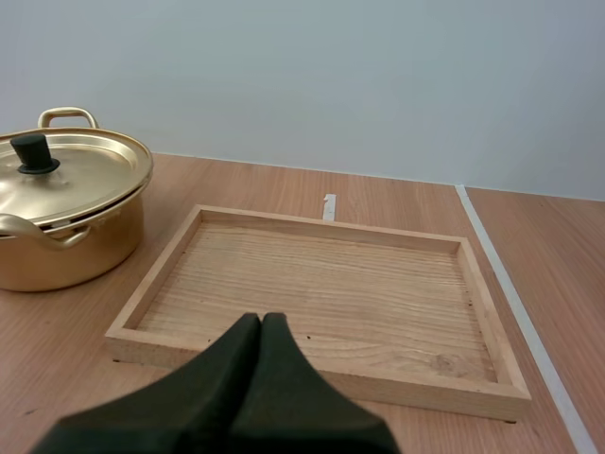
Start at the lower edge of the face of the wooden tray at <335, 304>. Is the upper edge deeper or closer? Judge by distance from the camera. deeper
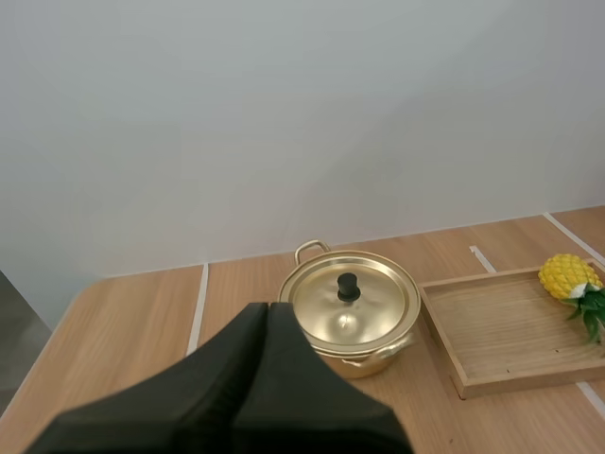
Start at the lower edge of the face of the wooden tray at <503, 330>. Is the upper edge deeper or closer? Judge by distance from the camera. deeper
